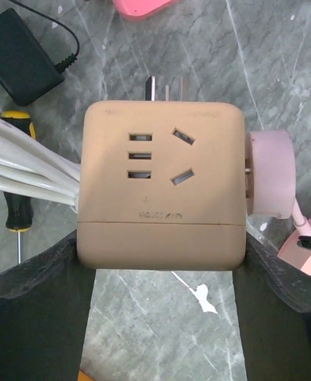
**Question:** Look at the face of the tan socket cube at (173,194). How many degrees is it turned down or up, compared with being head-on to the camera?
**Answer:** 7 degrees up.

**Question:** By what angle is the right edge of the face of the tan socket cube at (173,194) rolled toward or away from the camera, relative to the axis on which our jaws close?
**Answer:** 1 degree away.

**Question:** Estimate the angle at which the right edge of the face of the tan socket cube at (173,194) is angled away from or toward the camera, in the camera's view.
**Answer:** 0 degrees.

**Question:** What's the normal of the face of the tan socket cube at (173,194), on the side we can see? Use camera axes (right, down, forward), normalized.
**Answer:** (-0.05, -0.13, -0.99)

